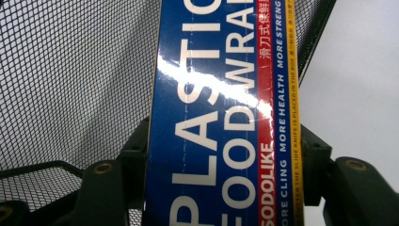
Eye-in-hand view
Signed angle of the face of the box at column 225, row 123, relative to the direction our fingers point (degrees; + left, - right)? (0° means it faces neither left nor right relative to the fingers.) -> 6
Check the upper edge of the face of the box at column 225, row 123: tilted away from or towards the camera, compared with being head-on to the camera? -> away
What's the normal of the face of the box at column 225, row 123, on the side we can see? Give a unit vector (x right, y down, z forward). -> (-0.09, -0.19, -0.98)
